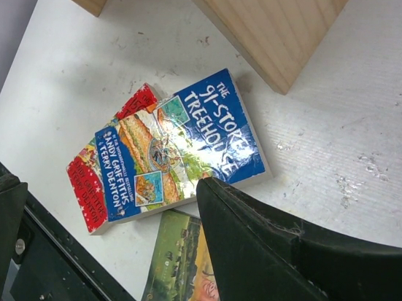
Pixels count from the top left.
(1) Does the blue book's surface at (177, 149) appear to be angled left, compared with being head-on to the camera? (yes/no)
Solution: yes
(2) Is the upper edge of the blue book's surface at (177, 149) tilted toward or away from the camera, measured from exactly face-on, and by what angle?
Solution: away by 15°
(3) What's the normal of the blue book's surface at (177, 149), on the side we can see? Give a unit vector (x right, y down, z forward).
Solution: [-0.37, -0.23, -0.90]
